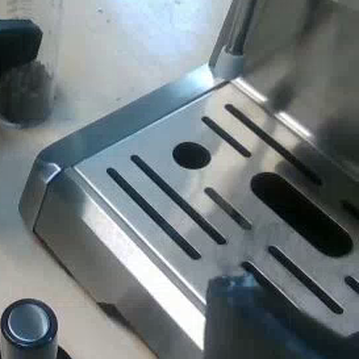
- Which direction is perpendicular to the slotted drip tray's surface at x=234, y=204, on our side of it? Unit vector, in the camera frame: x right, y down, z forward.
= x=0.15, y=-0.62, z=-0.77
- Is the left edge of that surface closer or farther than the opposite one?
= closer
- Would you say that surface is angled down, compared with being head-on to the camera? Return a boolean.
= false
